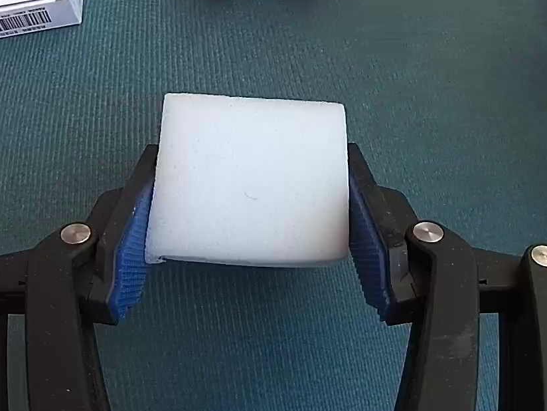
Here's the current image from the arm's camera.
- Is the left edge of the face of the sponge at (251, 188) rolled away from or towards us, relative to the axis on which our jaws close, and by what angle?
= 2 degrees towards.
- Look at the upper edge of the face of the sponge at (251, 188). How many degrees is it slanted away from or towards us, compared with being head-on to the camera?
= 15 degrees away.
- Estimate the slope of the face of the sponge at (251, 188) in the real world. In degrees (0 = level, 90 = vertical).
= 4 degrees.
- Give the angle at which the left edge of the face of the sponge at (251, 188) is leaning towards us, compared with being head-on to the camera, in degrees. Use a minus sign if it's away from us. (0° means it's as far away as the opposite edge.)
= 3
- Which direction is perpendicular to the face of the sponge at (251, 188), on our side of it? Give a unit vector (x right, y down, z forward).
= [0.10, -0.22, -0.97]
